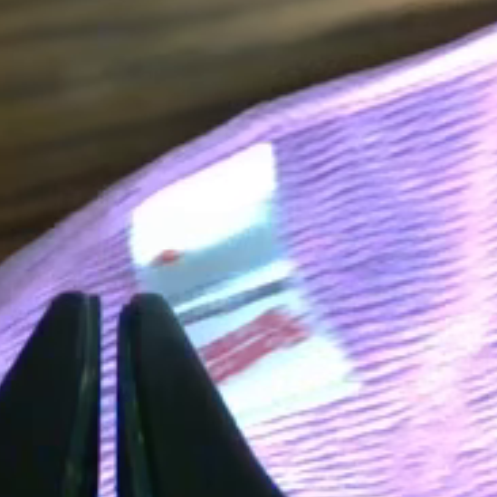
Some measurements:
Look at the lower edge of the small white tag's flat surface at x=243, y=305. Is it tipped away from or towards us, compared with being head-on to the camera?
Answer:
away from us
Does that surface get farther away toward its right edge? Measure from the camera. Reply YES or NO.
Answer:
YES
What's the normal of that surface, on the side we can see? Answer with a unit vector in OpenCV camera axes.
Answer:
(0.41, 0.24, -0.88)
